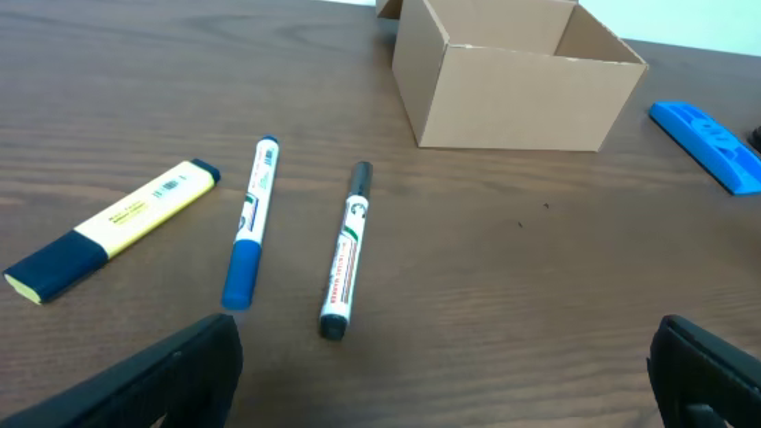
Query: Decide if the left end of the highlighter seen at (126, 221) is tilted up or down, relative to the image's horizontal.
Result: down
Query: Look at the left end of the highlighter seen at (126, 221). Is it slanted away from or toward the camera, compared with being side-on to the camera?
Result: toward the camera
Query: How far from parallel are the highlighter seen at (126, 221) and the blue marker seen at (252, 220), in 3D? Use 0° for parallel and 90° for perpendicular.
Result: 32 deg
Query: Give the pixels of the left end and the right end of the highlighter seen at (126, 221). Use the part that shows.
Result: (18, 292) and (212, 164)
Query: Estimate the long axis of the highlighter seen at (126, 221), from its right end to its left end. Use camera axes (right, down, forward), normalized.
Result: [-0.49, 0.59, -0.65]
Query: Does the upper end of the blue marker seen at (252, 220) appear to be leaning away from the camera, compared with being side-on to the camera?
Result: yes
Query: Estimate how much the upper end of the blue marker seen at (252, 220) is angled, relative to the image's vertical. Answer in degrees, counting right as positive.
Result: 11
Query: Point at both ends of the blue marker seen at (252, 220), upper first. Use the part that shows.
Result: (270, 136) and (235, 309)
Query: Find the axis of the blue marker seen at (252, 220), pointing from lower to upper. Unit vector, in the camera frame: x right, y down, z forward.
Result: [-0.04, -0.76, 0.65]
